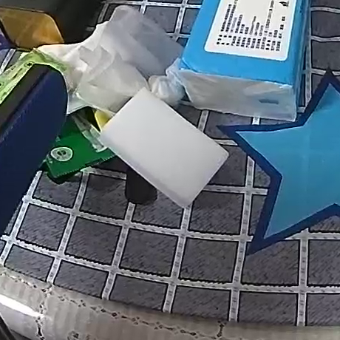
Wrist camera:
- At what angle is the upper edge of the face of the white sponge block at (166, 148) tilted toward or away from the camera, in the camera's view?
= Away by 14°.
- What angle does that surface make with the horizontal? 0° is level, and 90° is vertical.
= 18°.
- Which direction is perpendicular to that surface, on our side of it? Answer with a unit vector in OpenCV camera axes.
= [0.01, -0.20, -0.98]
